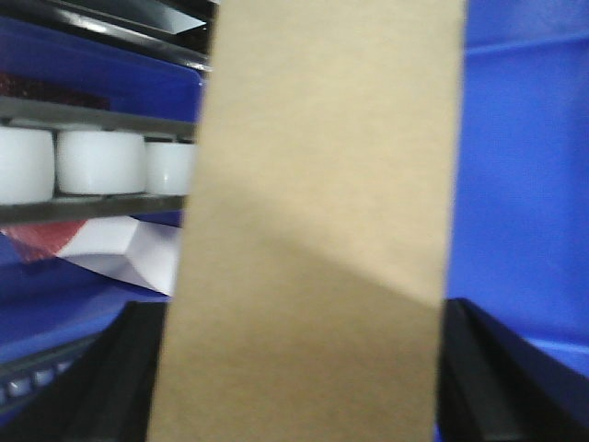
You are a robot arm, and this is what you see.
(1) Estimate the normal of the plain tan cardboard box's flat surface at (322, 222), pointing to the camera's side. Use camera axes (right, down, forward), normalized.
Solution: (-0.12, -0.08, -0.99)
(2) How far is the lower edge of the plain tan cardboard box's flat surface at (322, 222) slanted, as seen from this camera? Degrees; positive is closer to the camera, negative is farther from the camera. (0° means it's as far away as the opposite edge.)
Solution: 4
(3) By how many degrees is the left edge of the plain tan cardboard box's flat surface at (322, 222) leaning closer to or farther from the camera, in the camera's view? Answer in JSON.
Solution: {"direction": "farther", "degrees": 3}
